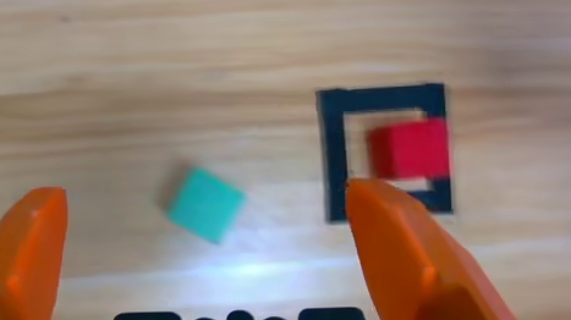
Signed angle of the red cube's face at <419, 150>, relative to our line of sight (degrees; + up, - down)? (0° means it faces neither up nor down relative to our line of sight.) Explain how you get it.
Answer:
Normal (right, down, forward): [0.27, -0.03, -0.96]
Result: 3
